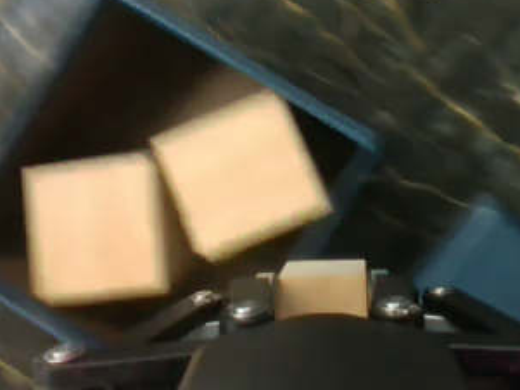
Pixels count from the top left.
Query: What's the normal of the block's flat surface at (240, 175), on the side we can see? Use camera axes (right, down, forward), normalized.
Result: [-0.10, 0.03, -0.99]
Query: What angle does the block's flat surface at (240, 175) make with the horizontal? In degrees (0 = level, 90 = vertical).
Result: 3°
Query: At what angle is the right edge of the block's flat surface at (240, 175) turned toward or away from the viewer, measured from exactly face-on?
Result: 7° toward the viewer
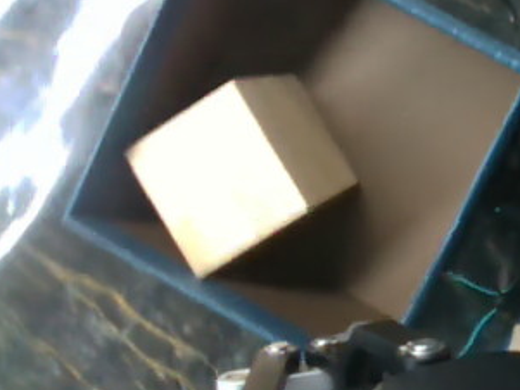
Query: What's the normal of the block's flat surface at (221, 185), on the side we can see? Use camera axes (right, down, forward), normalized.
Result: [-0.42, 0.15, -0.89]
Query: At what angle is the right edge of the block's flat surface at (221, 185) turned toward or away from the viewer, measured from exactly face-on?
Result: 28° toward the viewer
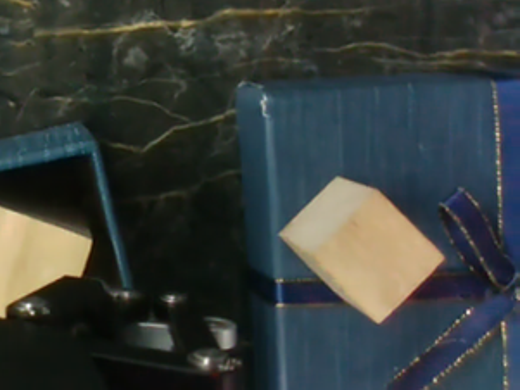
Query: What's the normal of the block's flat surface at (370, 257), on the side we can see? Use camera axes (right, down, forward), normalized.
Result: [0.26, 0.10, -0.96]
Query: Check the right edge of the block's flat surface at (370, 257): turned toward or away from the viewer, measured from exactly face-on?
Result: away from the viewer
